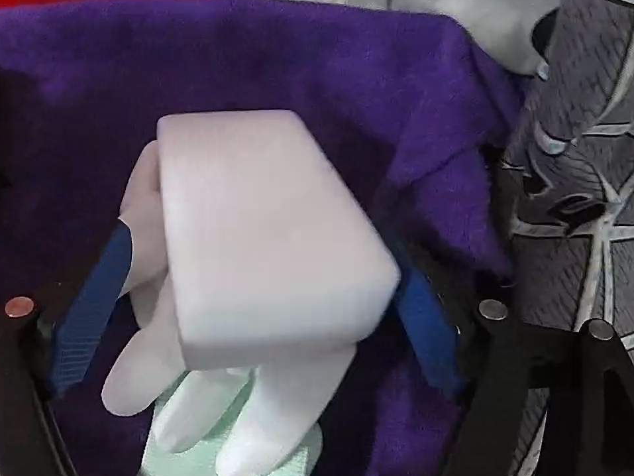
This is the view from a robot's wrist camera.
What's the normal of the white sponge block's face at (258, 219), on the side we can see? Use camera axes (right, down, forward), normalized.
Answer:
x=0.12, y=-0.64, z=-0.76
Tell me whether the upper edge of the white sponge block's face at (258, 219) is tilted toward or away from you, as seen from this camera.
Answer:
away from me
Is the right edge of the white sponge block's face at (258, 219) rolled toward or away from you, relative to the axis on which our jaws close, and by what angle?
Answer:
1 degree away from me
